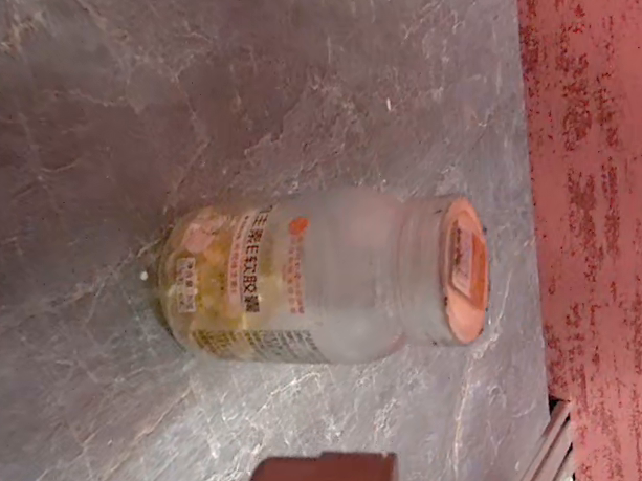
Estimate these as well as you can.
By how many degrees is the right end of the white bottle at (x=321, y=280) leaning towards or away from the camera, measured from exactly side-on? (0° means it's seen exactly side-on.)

26° towards.

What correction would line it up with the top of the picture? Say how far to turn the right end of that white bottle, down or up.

Turn it 1° down.

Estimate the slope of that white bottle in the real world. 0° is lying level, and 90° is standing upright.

83°.

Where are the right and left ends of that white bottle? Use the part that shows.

(x=488, y=276) and (x=157, y=284)

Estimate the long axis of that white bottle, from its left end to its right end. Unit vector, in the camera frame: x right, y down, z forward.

(0.91, -0.04, -0.42)

